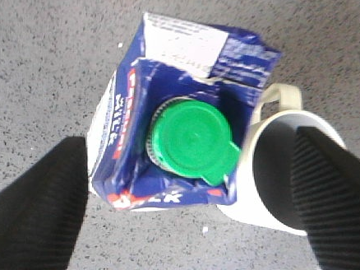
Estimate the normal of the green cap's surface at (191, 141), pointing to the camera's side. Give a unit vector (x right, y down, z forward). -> [0.22, -0.04, -0.98]
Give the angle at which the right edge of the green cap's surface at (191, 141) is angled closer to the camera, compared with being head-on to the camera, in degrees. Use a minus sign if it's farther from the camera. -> -14
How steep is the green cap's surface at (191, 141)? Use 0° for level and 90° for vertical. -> 5°
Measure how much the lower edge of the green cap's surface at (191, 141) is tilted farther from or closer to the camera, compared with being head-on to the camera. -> closer to the camera by 2°
